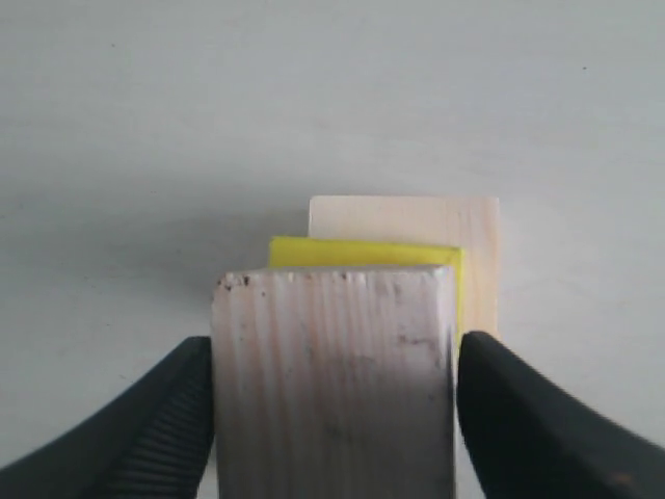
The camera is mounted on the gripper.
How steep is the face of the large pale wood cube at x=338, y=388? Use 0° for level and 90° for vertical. 10°.
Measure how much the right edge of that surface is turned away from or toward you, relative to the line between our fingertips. Toward me by 8°.
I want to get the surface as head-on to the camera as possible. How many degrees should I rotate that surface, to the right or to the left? Turn it to the right by 6°.
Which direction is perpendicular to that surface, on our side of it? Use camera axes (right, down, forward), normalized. x=-0.11, y=-0.03, z=-0.99
